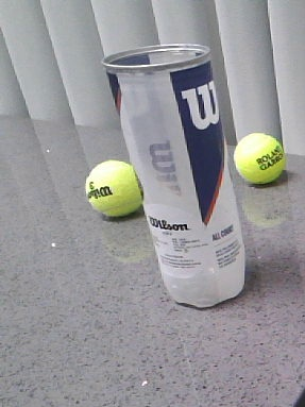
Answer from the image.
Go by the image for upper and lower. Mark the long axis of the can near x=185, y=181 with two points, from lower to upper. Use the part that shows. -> x=212, y=305 and x=155, y=45
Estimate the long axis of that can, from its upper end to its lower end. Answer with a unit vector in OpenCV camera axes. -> x=0.20, y=0.85, z=0.49
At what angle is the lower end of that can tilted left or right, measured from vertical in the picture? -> right by 12 degrees
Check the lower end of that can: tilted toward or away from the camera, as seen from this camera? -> away
